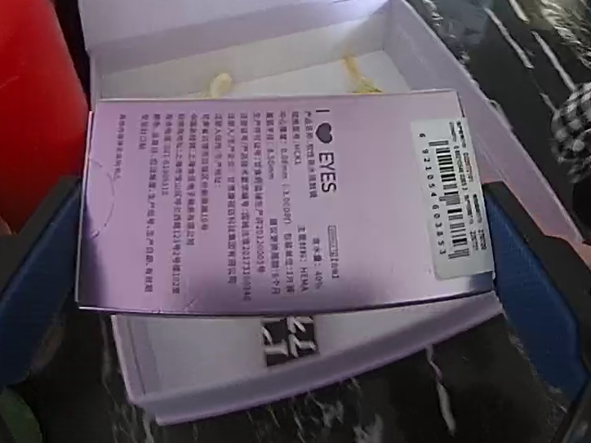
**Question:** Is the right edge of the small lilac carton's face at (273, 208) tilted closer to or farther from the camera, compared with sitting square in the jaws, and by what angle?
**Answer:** closer to the camera by 1°

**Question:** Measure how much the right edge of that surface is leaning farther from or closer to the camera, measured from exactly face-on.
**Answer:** 0°

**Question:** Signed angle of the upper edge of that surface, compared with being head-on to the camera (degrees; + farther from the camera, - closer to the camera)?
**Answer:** 13

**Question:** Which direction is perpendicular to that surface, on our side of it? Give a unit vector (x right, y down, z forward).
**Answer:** [0.04, -0.19, -0.98]

